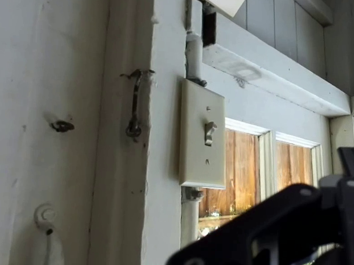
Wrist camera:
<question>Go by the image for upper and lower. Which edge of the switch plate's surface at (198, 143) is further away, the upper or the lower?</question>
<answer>upper</answer>
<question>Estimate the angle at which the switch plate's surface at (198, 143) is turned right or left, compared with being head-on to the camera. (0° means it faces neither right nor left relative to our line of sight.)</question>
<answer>47° right</answer>
